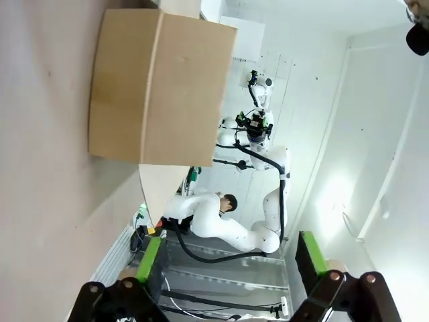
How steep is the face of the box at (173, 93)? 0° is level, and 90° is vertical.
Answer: 73°
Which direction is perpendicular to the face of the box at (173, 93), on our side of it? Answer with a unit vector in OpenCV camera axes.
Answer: x=0.18, y=0.35, z=-0.92
